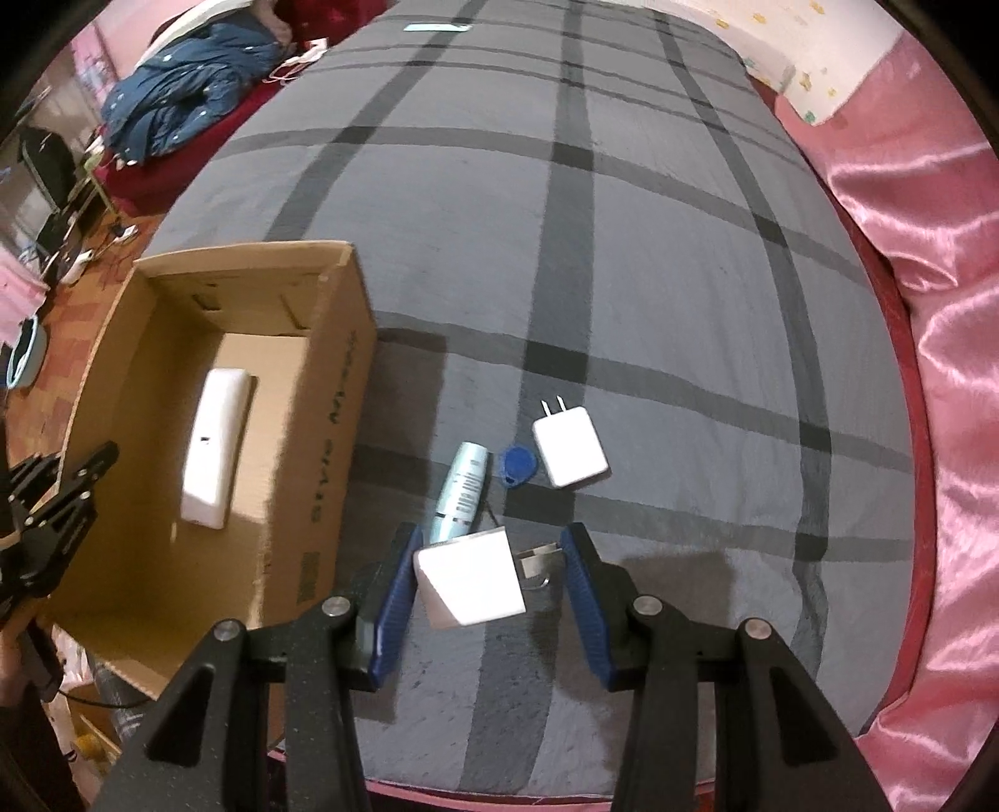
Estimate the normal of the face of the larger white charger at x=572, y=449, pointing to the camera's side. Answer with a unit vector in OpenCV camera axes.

[-0.01, -0.28, -0.96]

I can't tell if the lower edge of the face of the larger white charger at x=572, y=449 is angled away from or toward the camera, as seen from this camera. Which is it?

toward

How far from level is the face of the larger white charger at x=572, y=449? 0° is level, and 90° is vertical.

6°

